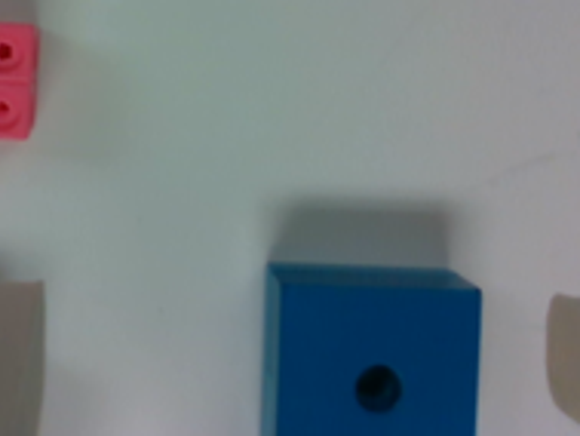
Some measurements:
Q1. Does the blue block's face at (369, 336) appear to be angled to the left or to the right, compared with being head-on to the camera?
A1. to the right

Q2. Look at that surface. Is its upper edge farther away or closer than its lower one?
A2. closer

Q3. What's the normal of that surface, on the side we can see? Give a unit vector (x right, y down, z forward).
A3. (0.19, 0.12, -0.97)

